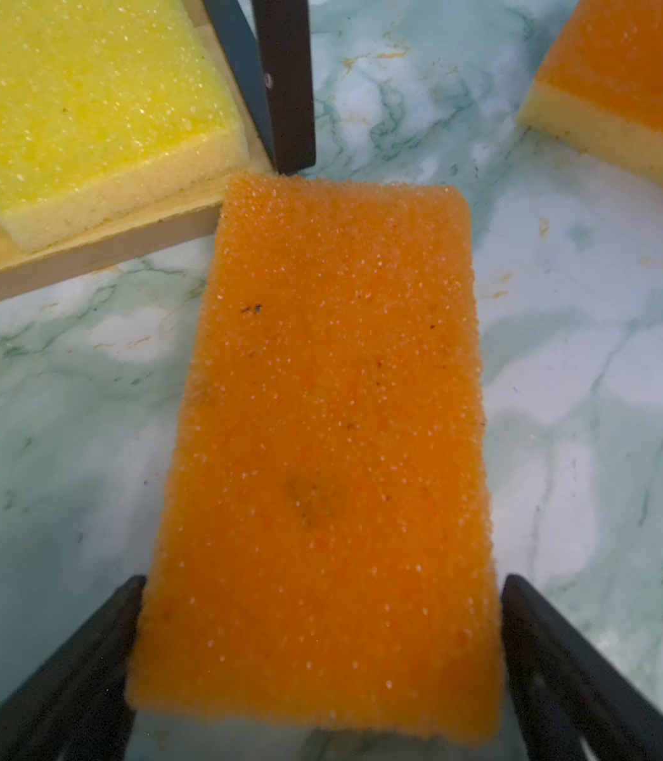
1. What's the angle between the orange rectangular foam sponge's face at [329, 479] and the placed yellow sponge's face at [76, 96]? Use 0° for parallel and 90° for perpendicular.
3°.
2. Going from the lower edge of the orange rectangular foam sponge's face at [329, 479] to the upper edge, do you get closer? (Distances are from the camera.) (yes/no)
No.
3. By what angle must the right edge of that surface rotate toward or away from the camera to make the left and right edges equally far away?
Turn it 3° toward the camera.
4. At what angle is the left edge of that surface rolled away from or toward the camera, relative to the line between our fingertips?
1° toward.
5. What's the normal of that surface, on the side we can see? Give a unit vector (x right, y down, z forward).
x=0.05, y=-0.37, z=-0.93
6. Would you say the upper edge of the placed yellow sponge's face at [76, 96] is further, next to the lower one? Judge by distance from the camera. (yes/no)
Yes.
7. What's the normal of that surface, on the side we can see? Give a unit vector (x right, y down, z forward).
x=0.03, y=-0.32, z=-0.95
